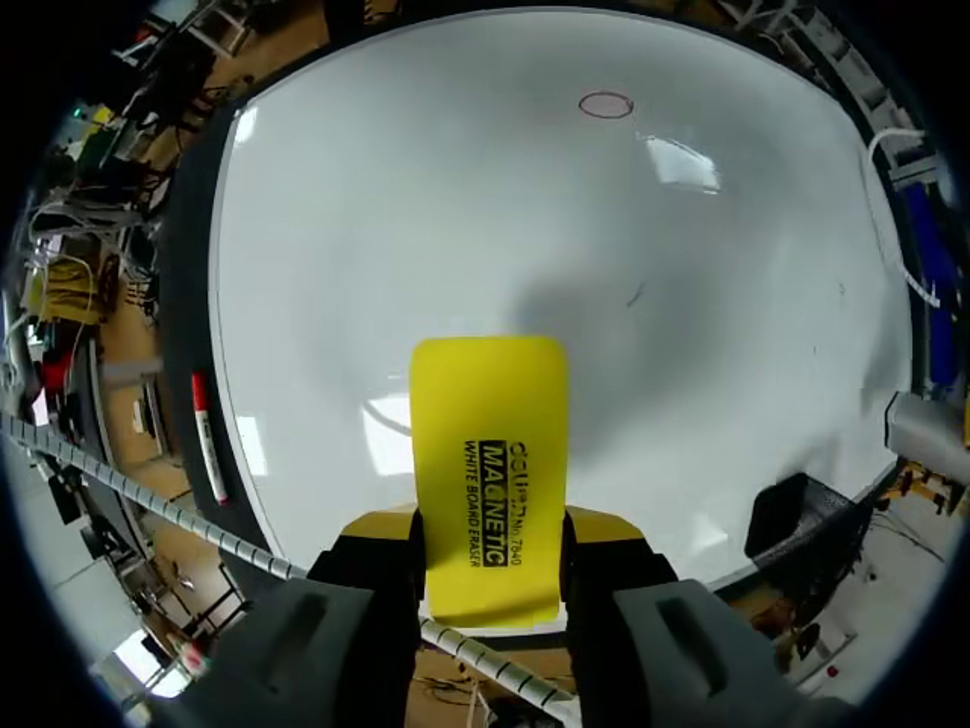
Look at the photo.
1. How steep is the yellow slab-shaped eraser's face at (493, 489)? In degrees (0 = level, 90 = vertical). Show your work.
Normal (right, down, forward): x=-0.03, y=-0.05, z=-1.00
Up: x=-0.11, y=0.09, z=-0.99
Result: 9°
